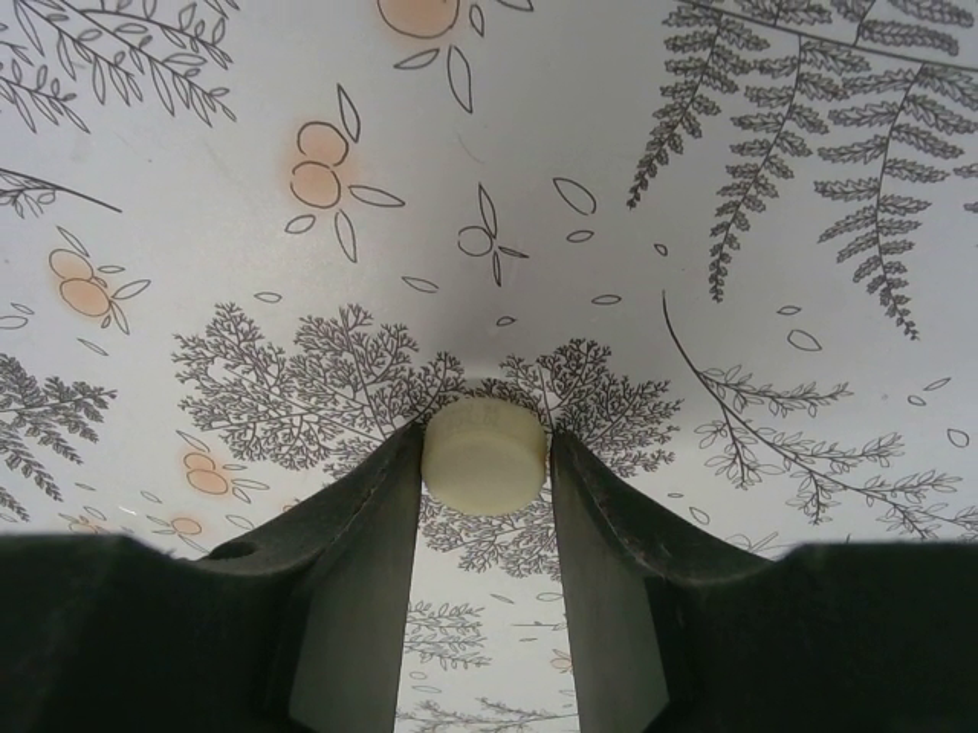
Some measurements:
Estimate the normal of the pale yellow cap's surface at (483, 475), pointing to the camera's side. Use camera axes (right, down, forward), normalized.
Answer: x=-0.03, y=0.56, z=-0.83
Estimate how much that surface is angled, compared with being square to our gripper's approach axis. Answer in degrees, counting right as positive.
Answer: -1
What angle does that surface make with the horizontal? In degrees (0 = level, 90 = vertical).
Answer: 4°
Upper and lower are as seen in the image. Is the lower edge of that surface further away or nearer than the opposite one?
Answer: further away
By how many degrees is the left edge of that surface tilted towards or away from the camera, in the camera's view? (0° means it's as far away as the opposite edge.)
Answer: 3° away
